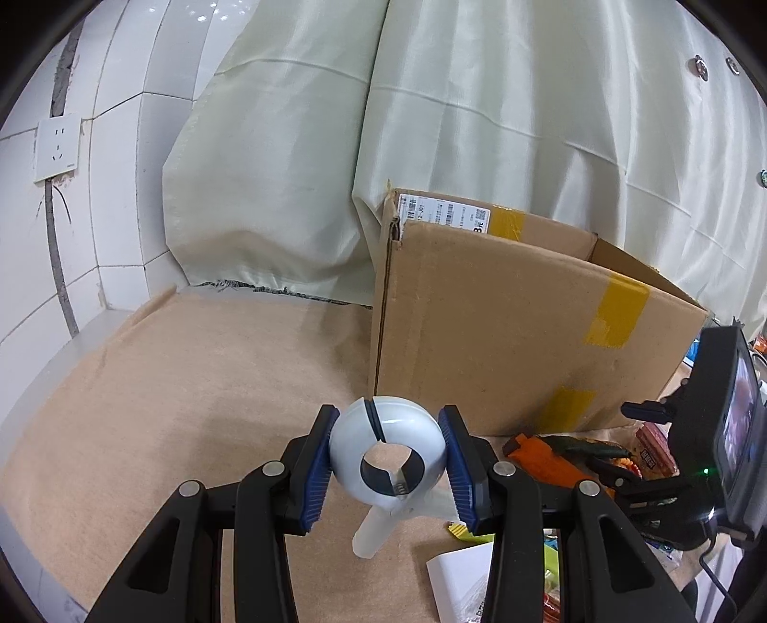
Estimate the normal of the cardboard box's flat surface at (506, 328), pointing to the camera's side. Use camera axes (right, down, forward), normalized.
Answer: x=-0.03, y=0.47, z=-0.88
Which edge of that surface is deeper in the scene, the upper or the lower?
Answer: the lower edge
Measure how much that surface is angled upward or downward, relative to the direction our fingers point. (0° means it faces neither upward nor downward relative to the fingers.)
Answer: 17 degrees downward
